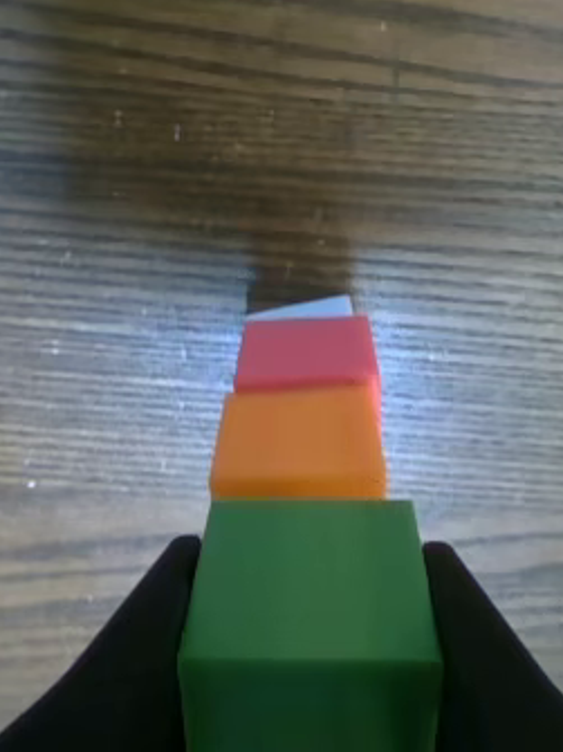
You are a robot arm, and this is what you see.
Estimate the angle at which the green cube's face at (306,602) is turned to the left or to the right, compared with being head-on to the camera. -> left by 2 degrees
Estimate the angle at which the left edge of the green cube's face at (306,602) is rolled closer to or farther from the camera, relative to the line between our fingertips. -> closer by 1 degree
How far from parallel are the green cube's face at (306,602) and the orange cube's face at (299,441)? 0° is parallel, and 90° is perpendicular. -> 3 degrees
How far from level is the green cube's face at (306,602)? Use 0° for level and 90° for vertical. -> 87 degrees
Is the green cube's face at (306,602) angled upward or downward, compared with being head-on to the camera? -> up
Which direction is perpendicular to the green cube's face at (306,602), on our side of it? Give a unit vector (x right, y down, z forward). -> (-0.04, -0.88, -0.48)
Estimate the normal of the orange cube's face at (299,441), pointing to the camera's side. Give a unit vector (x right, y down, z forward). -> (-0.06, -0.85, -0.52)
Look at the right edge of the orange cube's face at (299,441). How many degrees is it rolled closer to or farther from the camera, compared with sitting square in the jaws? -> 0 degrees
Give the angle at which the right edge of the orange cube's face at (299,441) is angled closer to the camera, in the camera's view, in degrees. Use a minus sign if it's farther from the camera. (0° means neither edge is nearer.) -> 5
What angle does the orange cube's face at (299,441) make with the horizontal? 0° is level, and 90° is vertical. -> 84 degrees
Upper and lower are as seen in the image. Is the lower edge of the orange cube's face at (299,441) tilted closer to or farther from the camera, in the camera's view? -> closer
